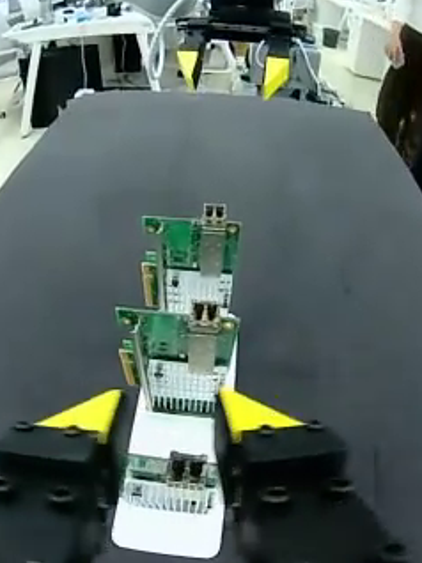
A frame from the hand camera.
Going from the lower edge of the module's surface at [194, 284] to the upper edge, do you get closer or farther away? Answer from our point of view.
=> closer
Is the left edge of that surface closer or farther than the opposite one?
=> farther
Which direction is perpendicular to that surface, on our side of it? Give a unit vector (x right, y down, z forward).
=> (-0.15, 0.67, -0.72)
